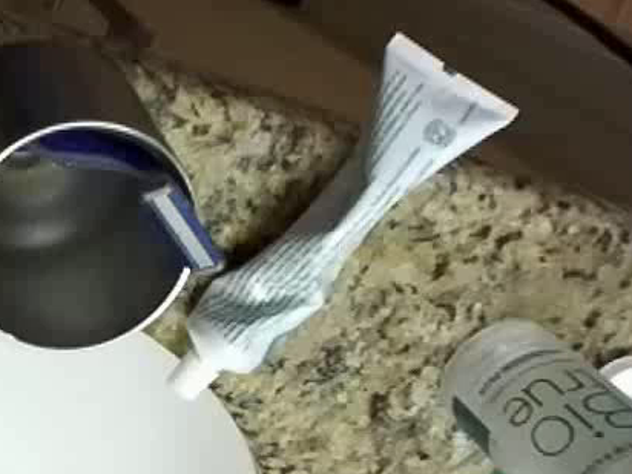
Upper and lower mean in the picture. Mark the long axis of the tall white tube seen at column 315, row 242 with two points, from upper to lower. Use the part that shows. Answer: column 470, row 75 and column 176, row 392
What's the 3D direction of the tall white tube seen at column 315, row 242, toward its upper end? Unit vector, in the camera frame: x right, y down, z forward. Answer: x=0.64, y=-0.73, z=-0.25
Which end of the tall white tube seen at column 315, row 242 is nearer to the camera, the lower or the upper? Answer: the upper end
